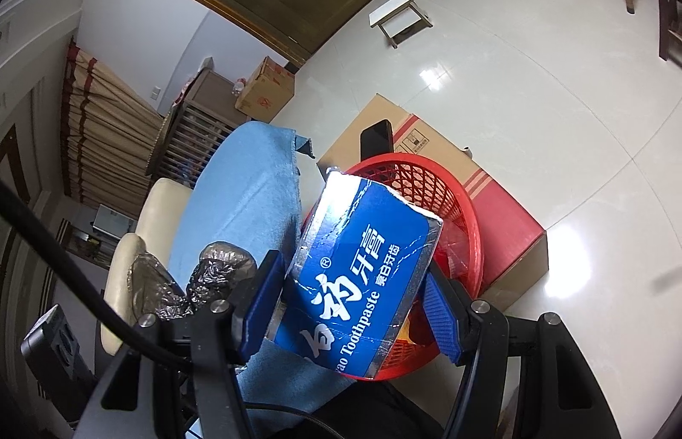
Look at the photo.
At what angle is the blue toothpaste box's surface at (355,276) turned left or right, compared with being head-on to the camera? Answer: Left by 6 degrees
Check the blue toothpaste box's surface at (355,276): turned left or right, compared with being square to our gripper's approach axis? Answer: Left
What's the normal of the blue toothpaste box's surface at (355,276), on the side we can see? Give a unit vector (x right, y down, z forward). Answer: x=-0.17, y=-0.09, z=-0.98
